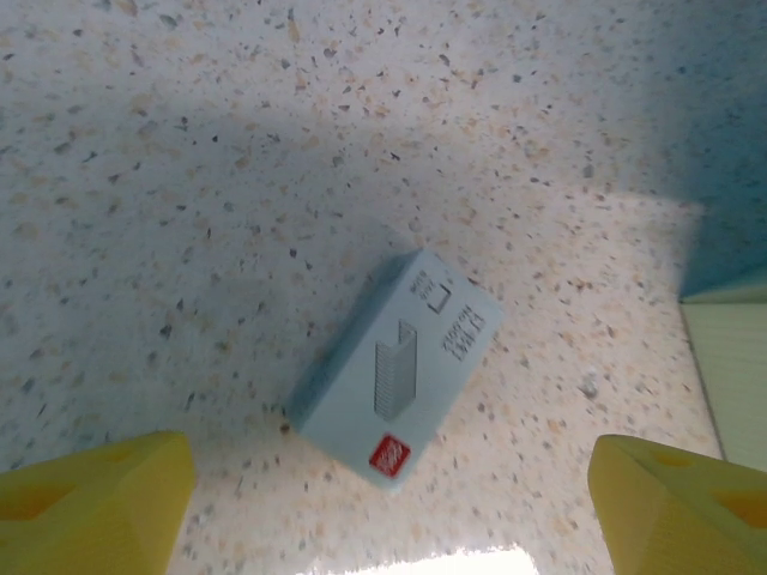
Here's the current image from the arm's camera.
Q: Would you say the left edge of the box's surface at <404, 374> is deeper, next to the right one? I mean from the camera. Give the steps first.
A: Normal (right, down, forward): [0.31, -0.06, -0.95]
Result: No
